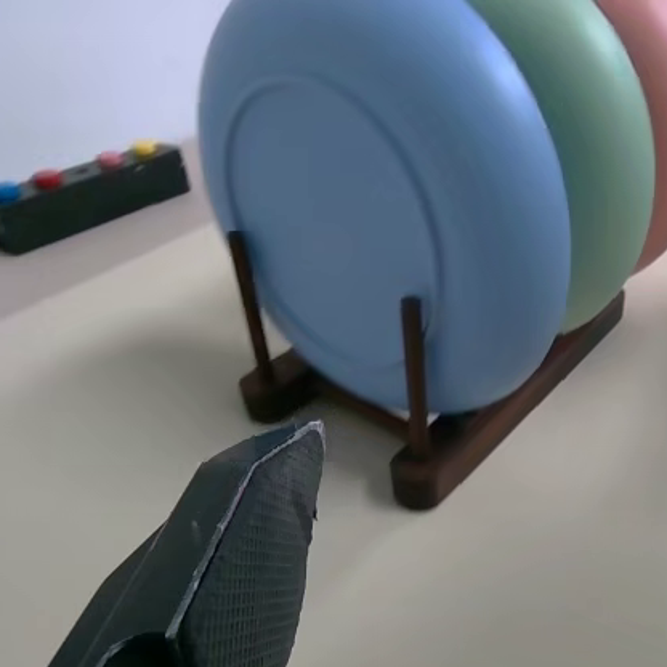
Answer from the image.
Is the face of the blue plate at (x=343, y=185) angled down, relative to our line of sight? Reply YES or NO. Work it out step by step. Normal (right, down, forward): x=-0.66, y=0.48, z=-0.58
Result: YES
